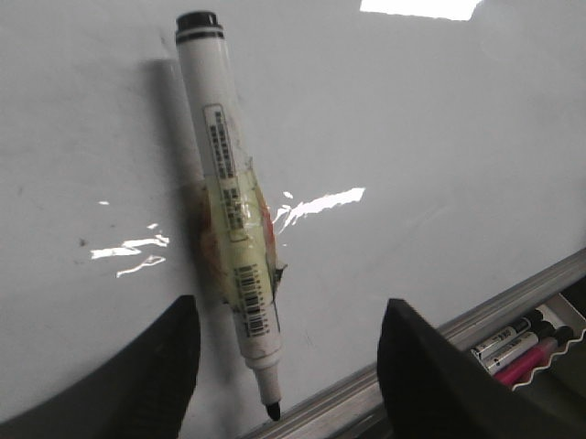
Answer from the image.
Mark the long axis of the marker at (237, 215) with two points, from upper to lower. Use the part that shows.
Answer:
(197, 12) and (277, 419)
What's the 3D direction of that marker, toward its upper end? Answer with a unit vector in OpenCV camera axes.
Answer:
[-0.17, -0.97, -0.19]
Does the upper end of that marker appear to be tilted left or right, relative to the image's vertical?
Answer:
Left.
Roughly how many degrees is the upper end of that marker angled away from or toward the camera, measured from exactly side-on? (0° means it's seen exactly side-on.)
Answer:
11 deg toward.
